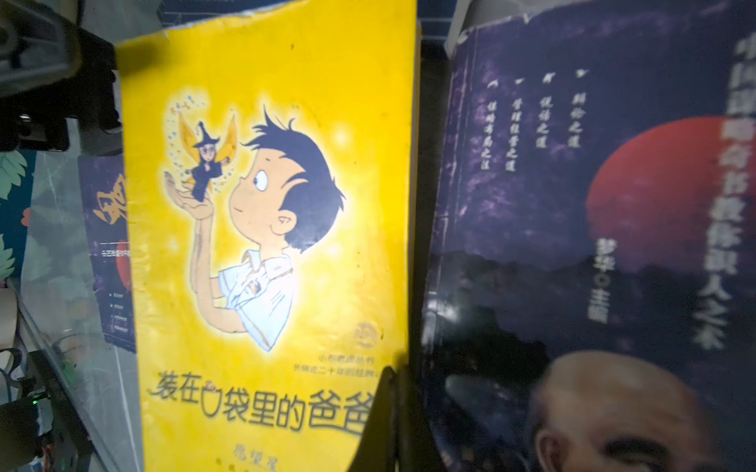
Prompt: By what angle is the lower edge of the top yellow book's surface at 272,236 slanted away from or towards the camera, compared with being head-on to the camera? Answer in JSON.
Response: {"direction": "away", "degrees": 6}

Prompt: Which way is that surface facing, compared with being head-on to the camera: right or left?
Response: left

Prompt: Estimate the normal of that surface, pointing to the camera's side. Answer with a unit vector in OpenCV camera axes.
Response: (-0.34, 0.08, -0.94)

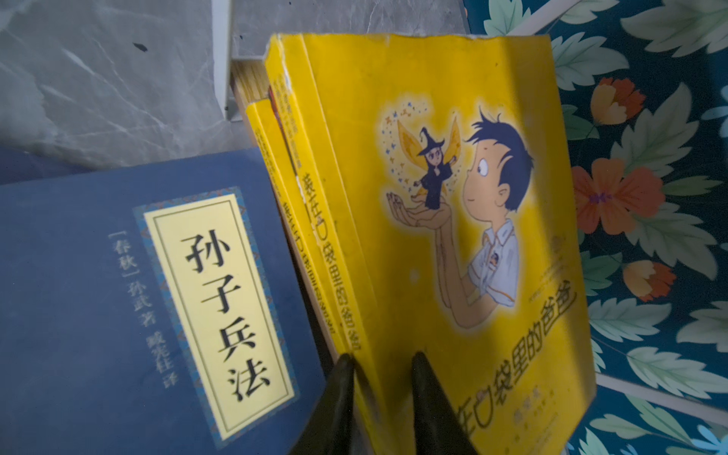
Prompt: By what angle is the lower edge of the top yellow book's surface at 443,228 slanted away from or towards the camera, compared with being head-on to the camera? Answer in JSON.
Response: {"direction": "away", "degrees": 1}

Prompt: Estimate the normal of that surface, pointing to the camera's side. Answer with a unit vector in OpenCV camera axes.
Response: (0.45, 0.02, -0.89)

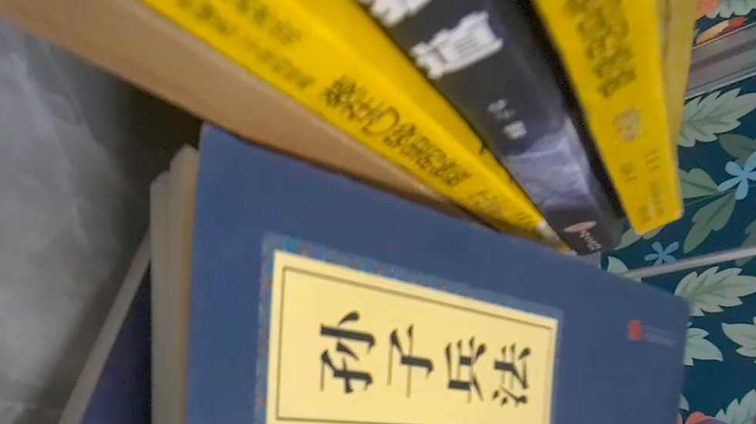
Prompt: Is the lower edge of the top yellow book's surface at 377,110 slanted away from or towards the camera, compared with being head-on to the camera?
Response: away

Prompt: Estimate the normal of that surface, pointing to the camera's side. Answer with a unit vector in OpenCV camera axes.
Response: (0.22, 0.91, -0.34)

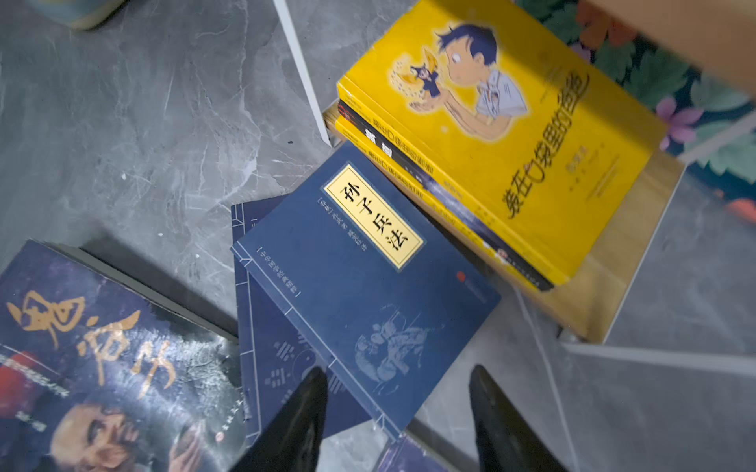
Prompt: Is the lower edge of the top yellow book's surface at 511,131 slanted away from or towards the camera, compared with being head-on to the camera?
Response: towards

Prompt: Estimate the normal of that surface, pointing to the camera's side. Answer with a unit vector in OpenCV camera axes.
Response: (-0.04, -0.19, -0.98)

